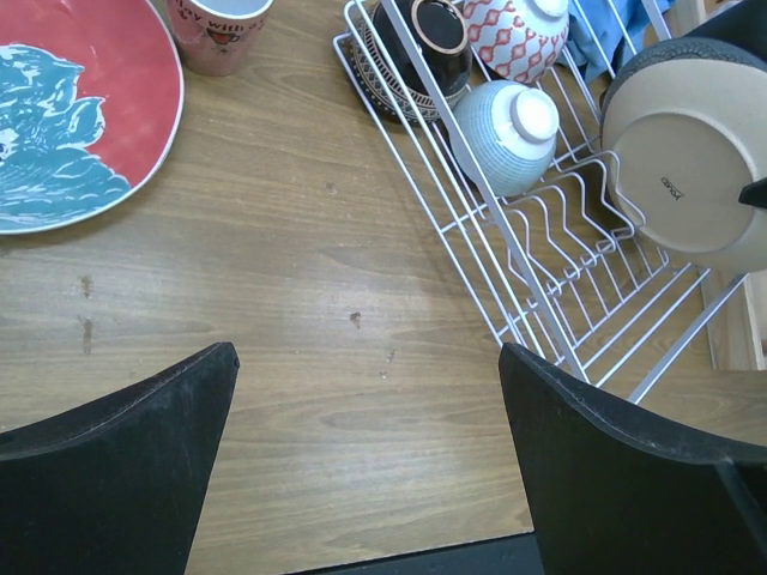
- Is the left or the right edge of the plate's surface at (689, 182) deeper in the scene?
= Left.
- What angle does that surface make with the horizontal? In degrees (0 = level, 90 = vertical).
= 79°.
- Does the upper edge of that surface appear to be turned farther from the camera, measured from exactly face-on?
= No.
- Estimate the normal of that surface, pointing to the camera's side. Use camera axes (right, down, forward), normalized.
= (-0.82, 0.51, -0.27)
